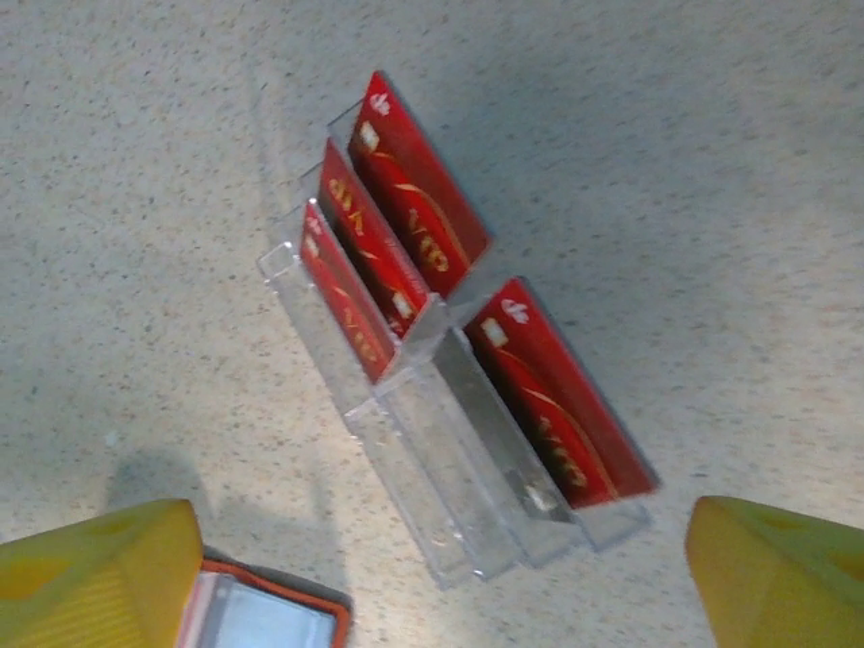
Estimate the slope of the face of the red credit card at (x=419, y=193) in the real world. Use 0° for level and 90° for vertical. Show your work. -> Normal (right, down, forward): x=-0.76, y=0.35, z=-0.55
Up: x=-0.14, y=-0.15, z=-0.98
Result: 54 degrees
